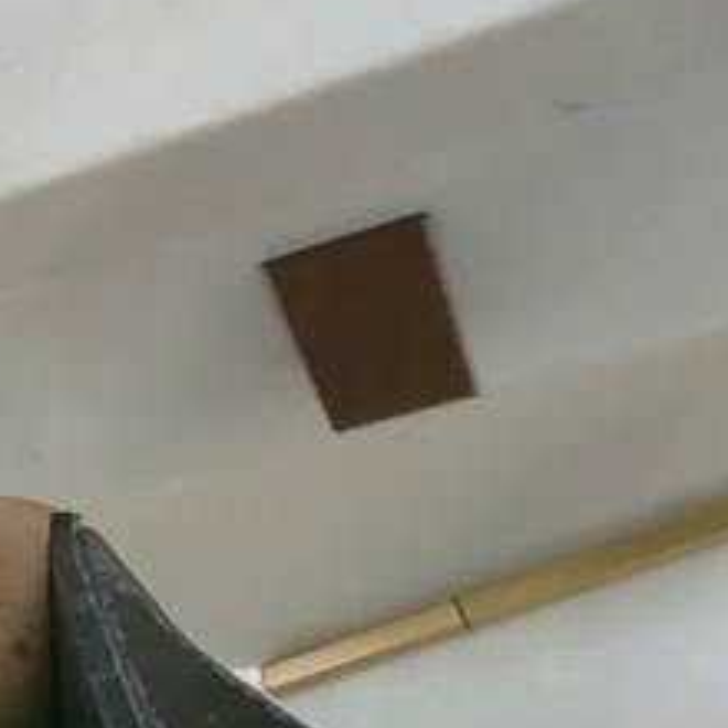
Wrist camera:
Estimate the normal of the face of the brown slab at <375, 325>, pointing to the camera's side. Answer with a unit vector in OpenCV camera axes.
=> (0.17, 0.75, -0.64)
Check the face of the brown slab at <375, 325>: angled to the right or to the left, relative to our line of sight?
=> right
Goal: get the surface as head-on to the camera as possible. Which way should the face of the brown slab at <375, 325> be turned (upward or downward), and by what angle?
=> turn it 48 degrees up
